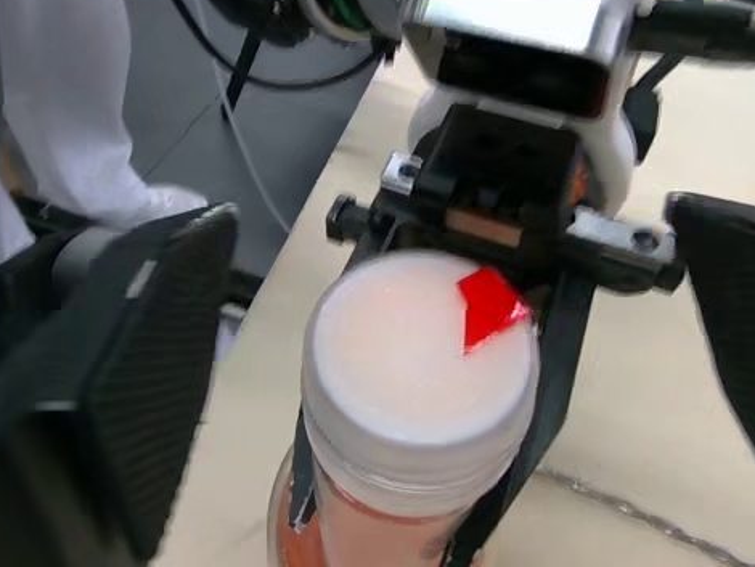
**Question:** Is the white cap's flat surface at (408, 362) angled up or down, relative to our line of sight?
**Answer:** Up

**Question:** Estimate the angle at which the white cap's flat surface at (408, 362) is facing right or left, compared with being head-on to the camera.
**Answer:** 9° right

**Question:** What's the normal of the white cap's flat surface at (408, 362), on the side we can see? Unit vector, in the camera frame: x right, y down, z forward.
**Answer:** [0.09, -0.55, -0.83]

